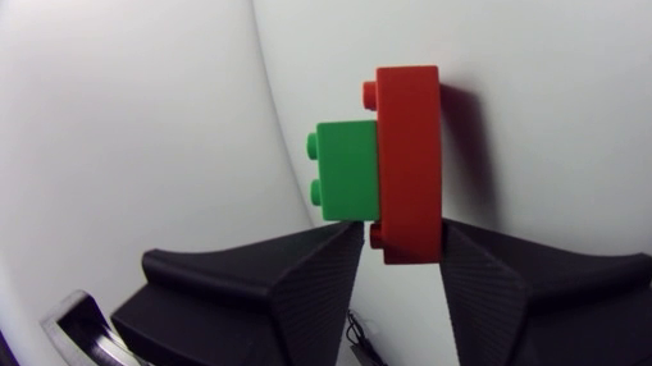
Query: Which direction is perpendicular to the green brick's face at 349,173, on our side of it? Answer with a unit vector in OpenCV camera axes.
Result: x=-0.25, y=0.24, z=-0.94
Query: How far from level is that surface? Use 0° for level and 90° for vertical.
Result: 60°.
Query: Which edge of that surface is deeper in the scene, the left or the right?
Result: The left edge.
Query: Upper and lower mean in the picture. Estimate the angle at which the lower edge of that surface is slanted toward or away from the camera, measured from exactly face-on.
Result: Away from the camera by 12°.
